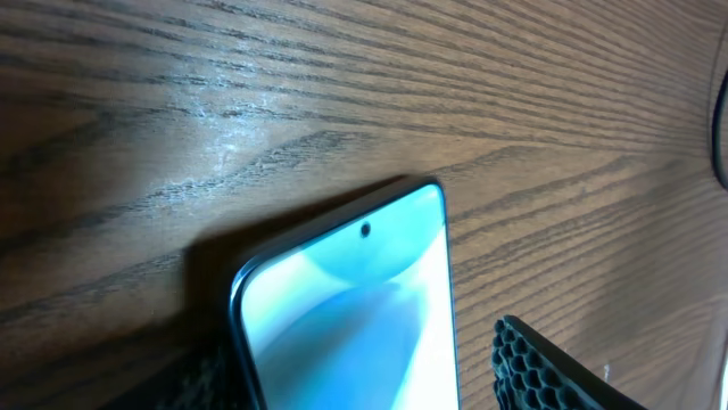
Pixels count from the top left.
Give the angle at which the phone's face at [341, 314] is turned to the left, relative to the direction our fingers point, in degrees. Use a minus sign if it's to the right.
-42
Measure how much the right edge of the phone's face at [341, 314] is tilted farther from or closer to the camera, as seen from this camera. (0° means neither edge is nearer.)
38 degrees farther.
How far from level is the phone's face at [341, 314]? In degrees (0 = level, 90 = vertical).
9 degrees.
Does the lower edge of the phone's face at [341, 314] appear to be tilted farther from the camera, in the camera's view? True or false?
True.
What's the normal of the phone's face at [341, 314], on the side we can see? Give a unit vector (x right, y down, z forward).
[0.64, 0.07, -0.77]
